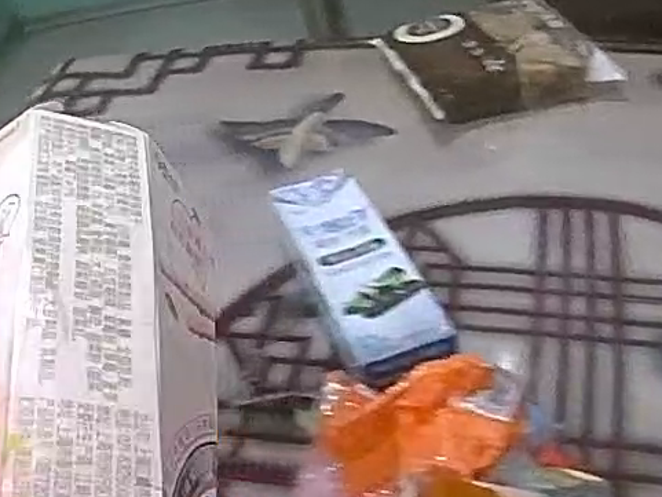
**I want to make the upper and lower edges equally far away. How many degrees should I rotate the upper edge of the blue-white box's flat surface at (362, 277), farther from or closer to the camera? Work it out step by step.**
Normal (right, down, forward): (-0.16, -0.76, -0.63)
Result: Turn it closer to the camera by 48°.

